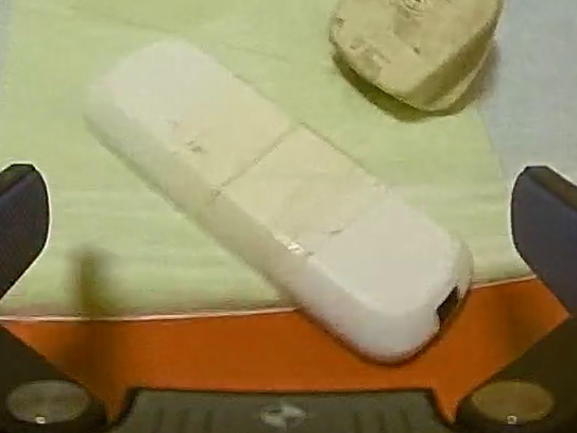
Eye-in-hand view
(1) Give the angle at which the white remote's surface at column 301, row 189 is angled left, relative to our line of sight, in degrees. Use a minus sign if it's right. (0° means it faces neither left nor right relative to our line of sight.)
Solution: -8
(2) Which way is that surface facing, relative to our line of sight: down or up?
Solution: Up.
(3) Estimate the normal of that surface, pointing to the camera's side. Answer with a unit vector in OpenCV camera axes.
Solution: x=0.11, y=-0.49, z=-0.86
